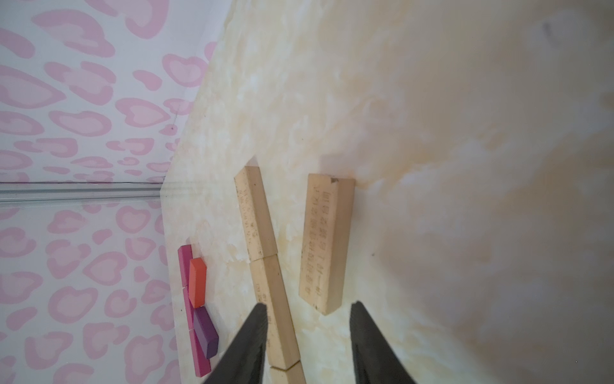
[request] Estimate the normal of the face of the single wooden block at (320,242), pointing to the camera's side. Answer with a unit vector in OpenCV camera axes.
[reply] (-0.69, 0.06, -0.72)
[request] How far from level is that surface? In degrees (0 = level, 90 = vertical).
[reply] 3°
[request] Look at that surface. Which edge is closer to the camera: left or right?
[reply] Right
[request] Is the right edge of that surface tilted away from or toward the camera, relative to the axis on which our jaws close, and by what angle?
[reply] Toward by 44°
